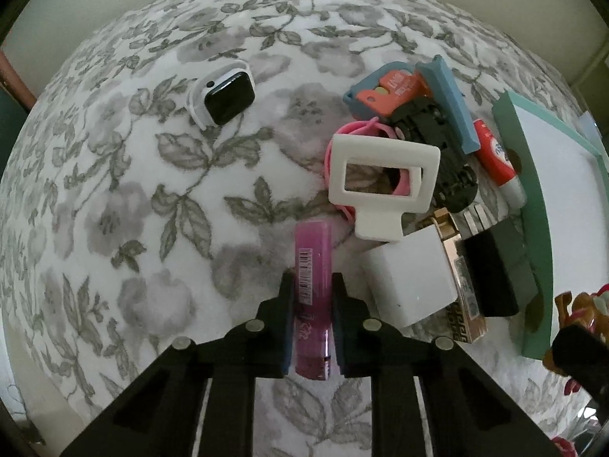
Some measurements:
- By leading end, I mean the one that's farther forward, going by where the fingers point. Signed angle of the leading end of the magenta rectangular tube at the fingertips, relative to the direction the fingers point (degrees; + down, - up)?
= -65
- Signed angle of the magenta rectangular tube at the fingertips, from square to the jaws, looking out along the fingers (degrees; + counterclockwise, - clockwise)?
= 0
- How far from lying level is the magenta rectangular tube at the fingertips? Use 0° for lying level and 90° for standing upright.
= 5 deg
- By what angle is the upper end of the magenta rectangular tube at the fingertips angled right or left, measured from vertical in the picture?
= right by 1 deg
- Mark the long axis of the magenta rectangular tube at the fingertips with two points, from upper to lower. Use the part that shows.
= (313, 220) and (311, 380)
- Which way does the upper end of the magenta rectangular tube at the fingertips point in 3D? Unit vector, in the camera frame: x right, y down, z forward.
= [0.01, -0.99, 0.14]
